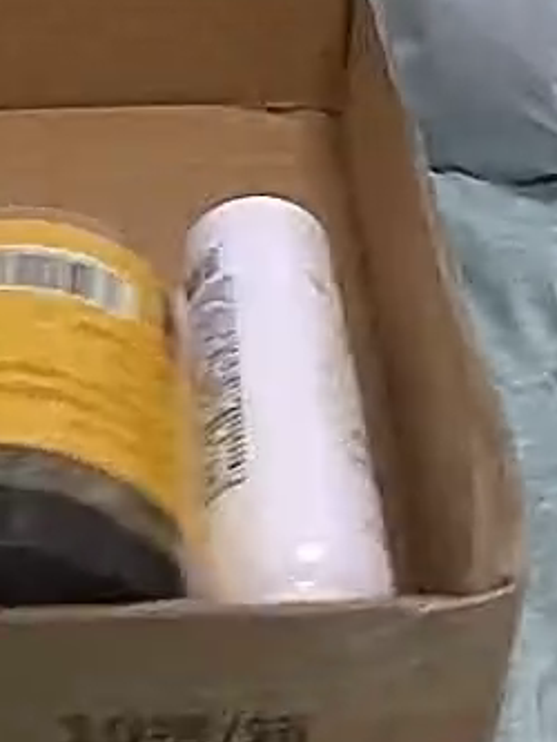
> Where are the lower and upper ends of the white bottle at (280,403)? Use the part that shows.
(303,610) and (253,196)
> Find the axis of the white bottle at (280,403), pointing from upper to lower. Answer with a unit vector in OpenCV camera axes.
(0.07, 0.61, -0.79)
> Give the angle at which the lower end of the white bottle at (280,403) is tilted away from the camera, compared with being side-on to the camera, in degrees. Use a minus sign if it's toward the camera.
-52
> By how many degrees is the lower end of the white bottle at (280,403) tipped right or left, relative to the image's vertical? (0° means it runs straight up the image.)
right by 7°
